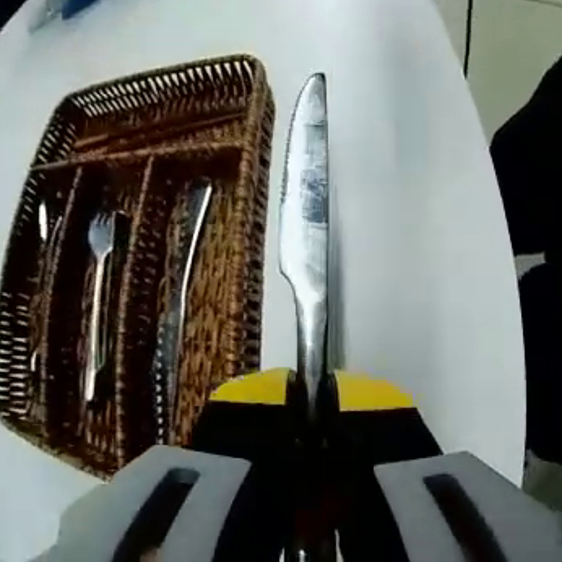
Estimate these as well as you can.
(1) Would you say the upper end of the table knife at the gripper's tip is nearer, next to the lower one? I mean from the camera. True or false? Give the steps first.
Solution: Ends: upper column 305, row 74; lower column 314, row 424
Axis, lower to upper (right, down, forward): x=0.00, y=-0.98, z=0.19
Result: False.
